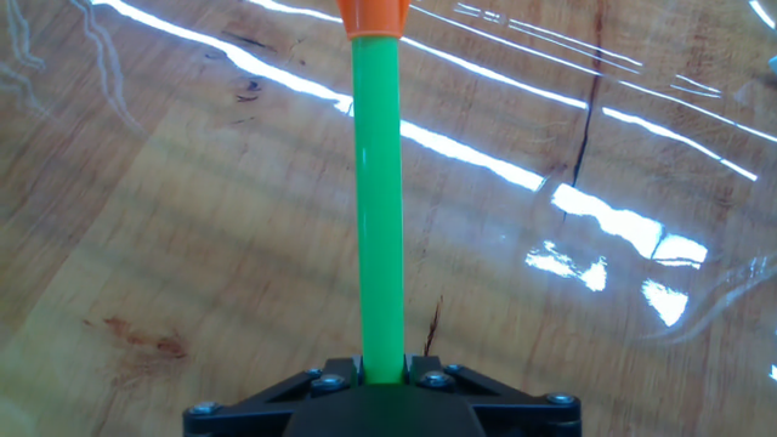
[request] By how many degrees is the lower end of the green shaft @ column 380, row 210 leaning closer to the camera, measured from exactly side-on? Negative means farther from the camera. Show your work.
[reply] Ends: lower column 385, row 383; upper column 375, row 36
Axis, upper to lower (right, down, forward): x=0.03, y=1.00, z=0.09
Result: -5
